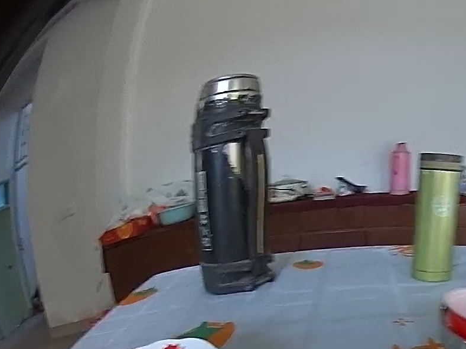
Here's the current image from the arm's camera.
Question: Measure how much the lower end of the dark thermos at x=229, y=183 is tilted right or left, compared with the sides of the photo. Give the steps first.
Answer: Ends: lower x=236, y=293; upper x=236, y=74
Result: 0°

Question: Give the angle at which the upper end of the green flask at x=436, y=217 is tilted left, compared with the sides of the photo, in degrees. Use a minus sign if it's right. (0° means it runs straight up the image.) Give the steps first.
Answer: Ends: upper x=444, y=153; lower x=430, y=282
Result: -6

